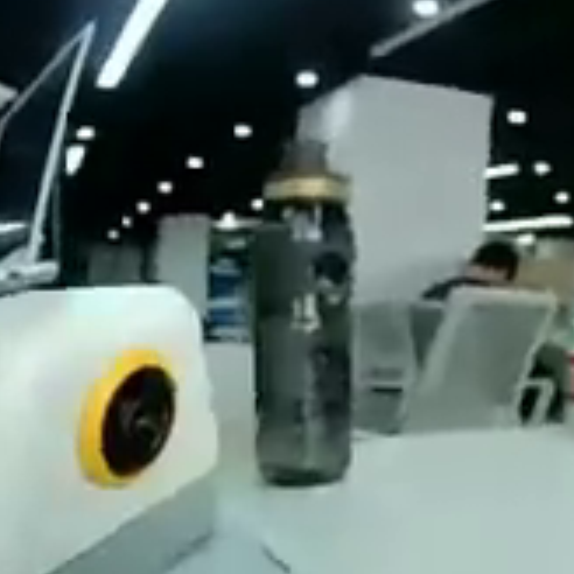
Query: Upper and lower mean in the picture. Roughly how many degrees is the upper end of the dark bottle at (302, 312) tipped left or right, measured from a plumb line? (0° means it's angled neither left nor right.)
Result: Right by 1°
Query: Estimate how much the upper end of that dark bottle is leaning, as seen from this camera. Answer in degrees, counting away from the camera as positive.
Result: 3
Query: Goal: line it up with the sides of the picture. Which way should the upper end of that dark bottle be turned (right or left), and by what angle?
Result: Turn it left by 1°
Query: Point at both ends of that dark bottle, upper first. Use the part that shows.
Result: (308, 141) and (303, 485)
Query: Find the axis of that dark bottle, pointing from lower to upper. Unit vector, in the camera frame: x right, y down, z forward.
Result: (-0.01, -1.00, 0.08)
